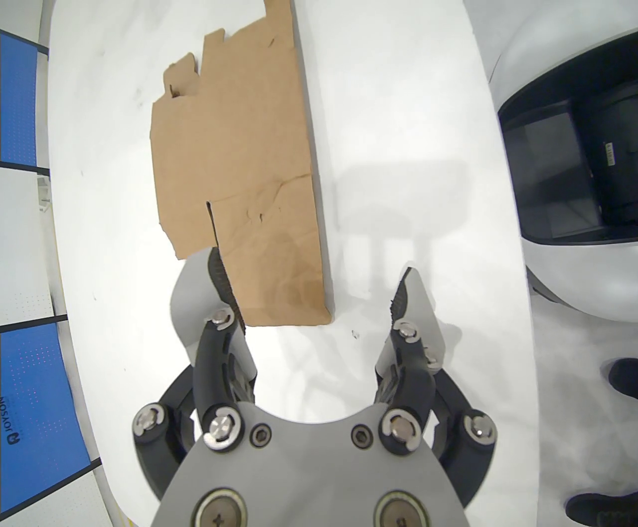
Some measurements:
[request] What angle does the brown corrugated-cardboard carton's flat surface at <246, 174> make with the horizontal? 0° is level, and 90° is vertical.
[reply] 2°.
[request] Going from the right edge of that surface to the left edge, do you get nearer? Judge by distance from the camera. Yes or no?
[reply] No.
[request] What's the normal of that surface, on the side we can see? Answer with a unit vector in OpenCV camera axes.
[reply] (-0.40, 0.07, -0.91)
